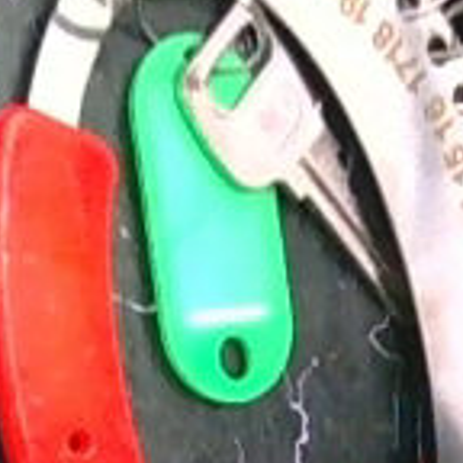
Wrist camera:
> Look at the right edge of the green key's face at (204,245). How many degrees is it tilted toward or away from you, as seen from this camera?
36 degrees away from me
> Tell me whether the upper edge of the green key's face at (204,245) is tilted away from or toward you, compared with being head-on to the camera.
away from me
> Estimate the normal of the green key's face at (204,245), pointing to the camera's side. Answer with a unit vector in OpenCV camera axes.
x=0.60, y=-0.17, z=-0.78
